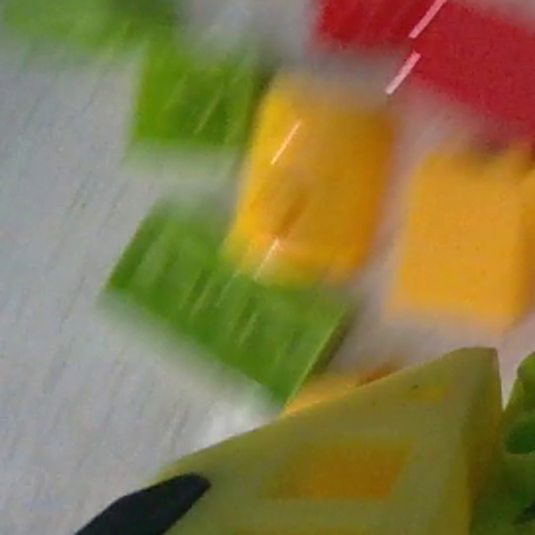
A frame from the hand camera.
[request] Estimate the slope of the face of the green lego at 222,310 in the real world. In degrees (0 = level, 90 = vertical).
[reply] 4°.
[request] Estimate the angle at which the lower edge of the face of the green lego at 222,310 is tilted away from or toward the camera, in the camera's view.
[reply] Away from the camera by 5°.
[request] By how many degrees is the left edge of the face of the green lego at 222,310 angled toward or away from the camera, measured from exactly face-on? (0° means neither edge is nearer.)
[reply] Away from the camera by 30°.
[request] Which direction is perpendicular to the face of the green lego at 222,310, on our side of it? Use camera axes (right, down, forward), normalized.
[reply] (-0.46, 0.03, -0.89)
